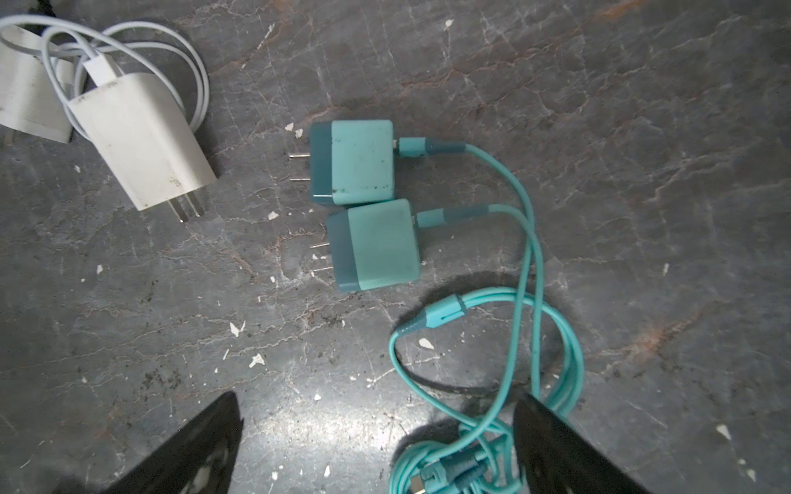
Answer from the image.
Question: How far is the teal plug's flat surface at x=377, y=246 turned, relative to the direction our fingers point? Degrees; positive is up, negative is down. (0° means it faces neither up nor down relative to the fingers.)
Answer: 25

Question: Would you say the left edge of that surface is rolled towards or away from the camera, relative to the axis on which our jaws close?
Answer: Away.

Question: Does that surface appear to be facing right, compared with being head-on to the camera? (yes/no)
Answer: No.

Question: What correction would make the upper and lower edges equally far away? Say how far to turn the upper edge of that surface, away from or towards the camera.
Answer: Turn it away from the camera by 1°.

